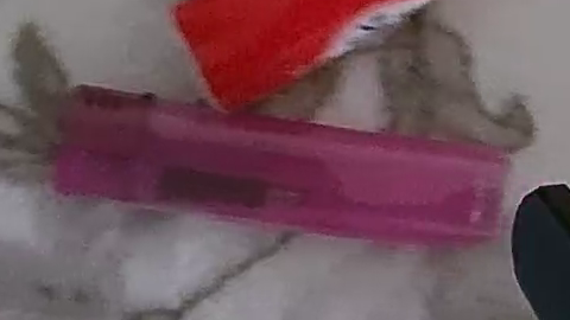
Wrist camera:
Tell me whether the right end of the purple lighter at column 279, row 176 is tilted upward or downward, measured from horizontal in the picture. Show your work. Ends: right column 504, row 206; left column 56, row 133
Result: down
